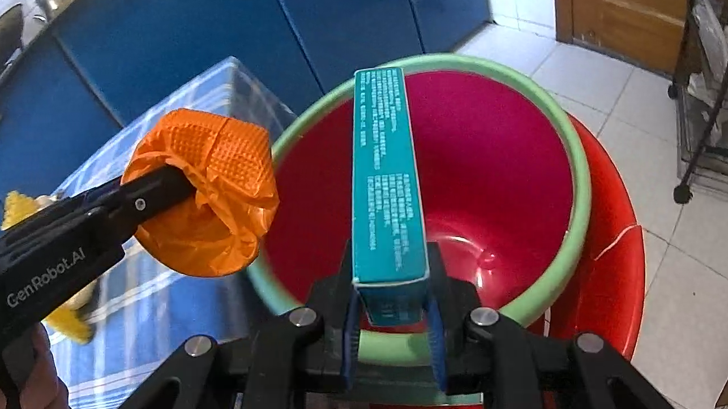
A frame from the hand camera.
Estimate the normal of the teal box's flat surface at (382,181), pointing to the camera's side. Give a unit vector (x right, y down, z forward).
(-0.12, -0.52, -0.85)

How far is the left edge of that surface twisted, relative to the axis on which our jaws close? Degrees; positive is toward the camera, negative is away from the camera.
-3

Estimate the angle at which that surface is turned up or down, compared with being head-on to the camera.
up by 35°

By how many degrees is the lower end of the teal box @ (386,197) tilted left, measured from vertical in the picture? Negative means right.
-3

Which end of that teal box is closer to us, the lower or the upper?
the lower end

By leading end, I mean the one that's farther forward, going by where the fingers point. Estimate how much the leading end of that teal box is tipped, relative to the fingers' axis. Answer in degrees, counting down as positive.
-38

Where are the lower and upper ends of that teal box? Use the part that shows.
(392,326) and (380,67)

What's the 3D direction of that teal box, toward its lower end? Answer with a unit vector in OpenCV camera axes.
(0.01, 0.86, -0.50)

